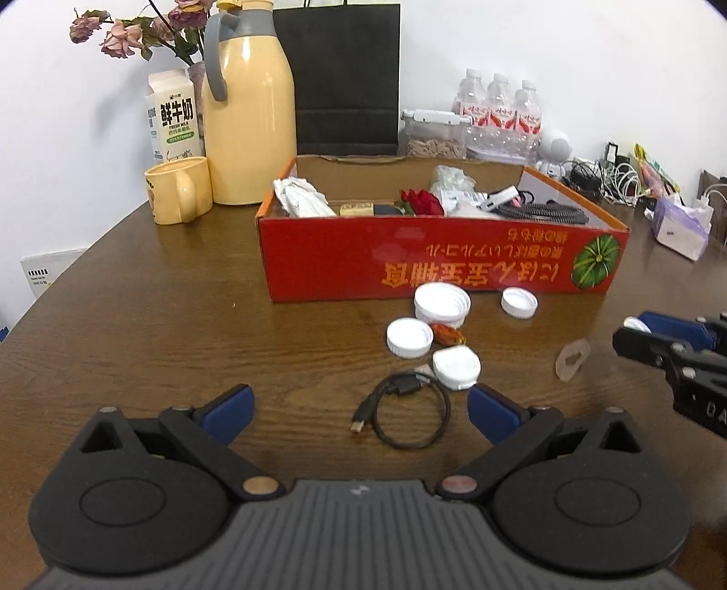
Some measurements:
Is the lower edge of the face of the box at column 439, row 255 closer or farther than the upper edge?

Farther.

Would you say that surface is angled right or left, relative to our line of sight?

Right.

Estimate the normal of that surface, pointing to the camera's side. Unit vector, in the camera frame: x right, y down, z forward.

x=0.08, y=0.61, z=-0.79

